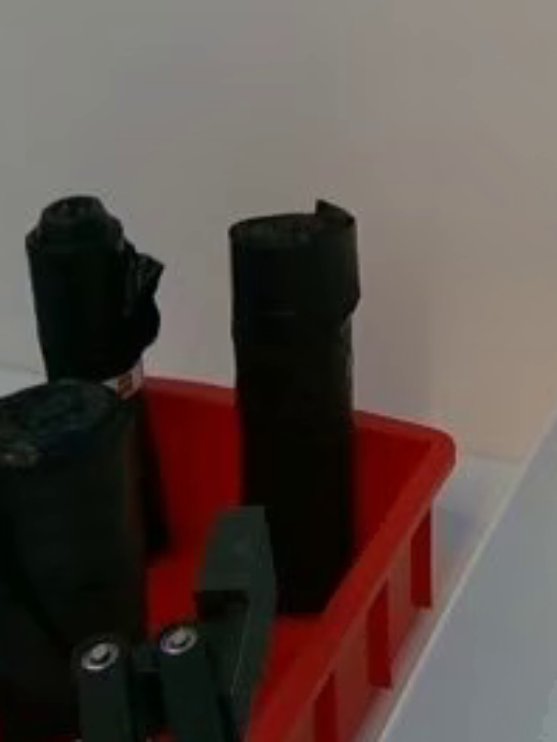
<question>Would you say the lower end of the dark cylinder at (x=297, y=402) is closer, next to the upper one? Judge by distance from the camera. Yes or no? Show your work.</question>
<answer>Ends: lower (x=312, y=611); upper (x=283, y=205)
Axis, upper to lower (right, down, forward): (0.08, 0.89, 0.45)
Result: No</answer>
